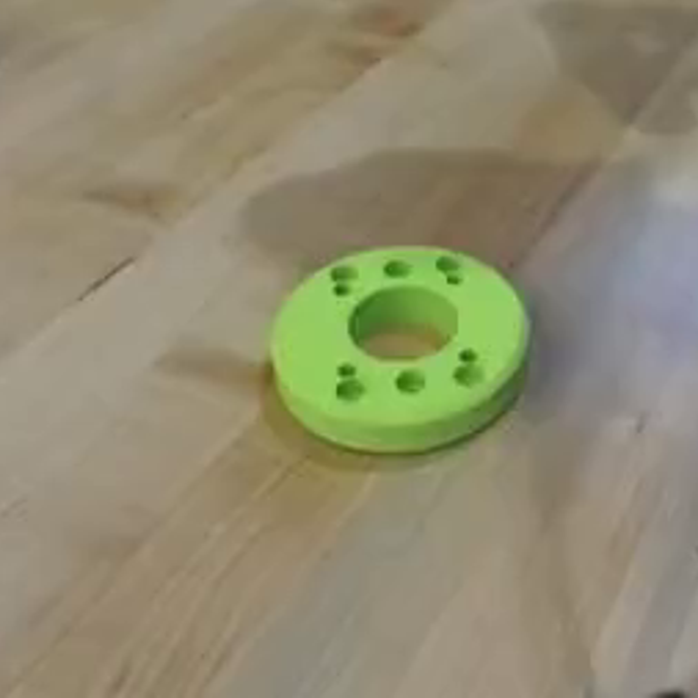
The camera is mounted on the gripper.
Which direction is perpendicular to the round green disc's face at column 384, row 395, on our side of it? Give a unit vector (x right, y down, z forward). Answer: [-0.08, -0.68, -0.73]
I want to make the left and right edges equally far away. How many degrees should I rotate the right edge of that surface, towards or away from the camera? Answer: Turn it 5° away from the camera.
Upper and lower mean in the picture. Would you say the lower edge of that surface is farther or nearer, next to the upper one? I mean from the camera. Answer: Nearer.
